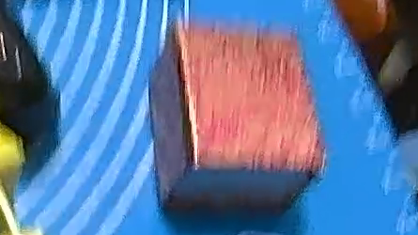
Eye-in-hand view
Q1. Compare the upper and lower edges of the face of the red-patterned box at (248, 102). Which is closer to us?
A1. the lower edge

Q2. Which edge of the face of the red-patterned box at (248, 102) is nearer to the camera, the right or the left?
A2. the left edge

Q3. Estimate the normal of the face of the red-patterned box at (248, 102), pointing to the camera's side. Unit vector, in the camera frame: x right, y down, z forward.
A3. (0.31, -0.51, -0.80)

